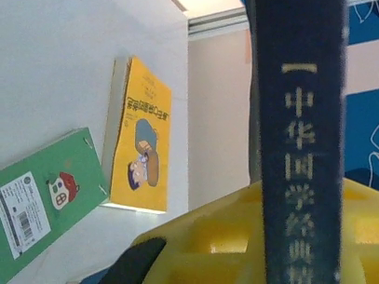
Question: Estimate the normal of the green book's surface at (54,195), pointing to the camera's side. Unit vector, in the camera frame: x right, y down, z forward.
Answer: (0.89, -0.13, -0.44)

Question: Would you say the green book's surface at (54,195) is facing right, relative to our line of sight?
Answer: yes

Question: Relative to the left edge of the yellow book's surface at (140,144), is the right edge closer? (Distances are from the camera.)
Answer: no

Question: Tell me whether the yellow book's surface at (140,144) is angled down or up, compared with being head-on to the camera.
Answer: up

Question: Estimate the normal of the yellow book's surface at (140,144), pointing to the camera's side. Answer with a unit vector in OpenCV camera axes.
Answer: (0.91, -0.11, -0.40)

